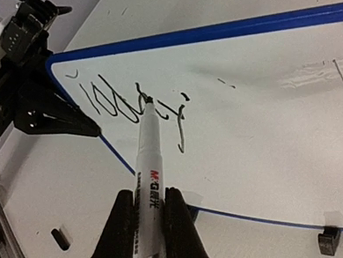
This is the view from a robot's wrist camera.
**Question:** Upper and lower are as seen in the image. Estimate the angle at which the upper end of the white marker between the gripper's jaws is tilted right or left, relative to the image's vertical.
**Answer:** Right by 1 degree

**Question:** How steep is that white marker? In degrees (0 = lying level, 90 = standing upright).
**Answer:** 16 degrees

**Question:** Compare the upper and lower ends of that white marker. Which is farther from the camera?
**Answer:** Upper

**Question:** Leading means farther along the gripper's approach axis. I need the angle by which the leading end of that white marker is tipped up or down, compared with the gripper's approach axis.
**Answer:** Down by 1 degree

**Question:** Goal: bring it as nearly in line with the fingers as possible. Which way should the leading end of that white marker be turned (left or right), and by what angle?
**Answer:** 0 degrees

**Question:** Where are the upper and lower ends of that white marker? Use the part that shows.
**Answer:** x=149, y=97 and x=148, y=257

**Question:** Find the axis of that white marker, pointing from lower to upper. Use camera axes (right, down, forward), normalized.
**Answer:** x=-0.05, y=-0.65, z=0.76

